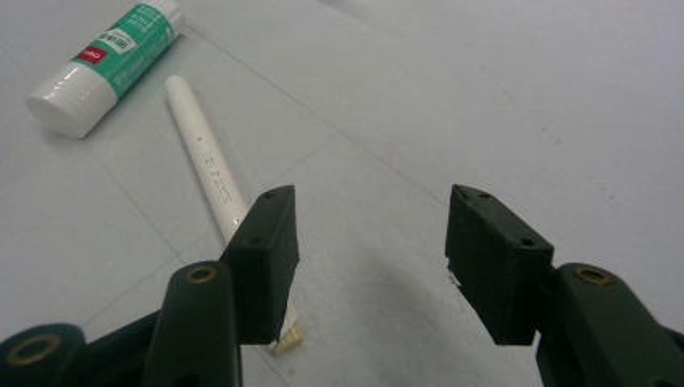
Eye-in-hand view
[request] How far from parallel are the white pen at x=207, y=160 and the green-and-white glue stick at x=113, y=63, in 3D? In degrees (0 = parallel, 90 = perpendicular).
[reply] 45°
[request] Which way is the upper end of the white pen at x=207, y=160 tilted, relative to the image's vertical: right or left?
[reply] Left
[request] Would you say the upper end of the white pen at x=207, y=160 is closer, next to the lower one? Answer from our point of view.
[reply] No
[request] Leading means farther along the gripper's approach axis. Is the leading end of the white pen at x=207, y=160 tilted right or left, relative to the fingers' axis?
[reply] Left
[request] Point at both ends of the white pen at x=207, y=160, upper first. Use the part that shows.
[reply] x=169, y=76 and x=242, y=235
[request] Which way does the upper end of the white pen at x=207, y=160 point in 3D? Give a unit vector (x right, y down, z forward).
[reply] [-0.50, -0.71, 0.50]
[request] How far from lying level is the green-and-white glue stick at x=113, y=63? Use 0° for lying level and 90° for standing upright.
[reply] 2°
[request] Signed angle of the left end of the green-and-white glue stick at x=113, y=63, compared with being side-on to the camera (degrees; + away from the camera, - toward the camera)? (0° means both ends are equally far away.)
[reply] -35
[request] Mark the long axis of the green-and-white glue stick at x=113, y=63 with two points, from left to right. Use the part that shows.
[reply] x=42, y=124 and x=178, y=6
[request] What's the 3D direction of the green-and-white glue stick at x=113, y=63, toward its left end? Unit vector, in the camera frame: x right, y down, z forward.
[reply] [-0.27, 0.78, -0.57]
